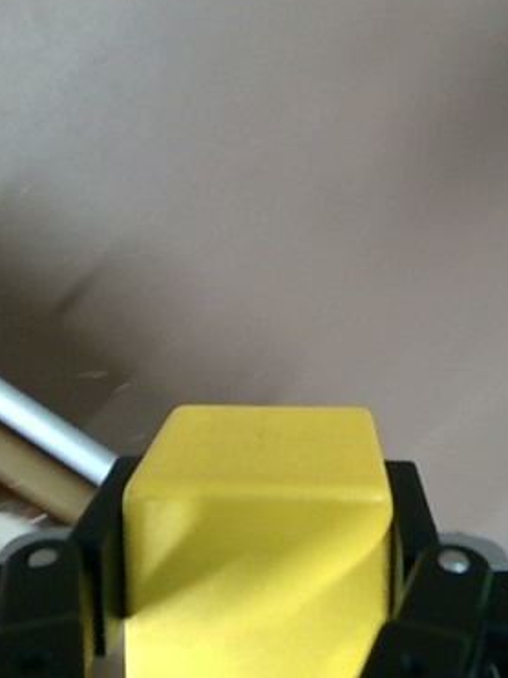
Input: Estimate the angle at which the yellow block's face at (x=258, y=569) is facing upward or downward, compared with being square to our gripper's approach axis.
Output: 1 degree down
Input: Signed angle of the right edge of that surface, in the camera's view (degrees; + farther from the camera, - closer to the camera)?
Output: -5
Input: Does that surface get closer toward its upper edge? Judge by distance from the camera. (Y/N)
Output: Y
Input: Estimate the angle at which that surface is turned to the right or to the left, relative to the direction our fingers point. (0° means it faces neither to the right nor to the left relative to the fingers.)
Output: 0 degrees
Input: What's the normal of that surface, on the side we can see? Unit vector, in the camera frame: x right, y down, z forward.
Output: x=-0.08, y=0.27, z=-0.96
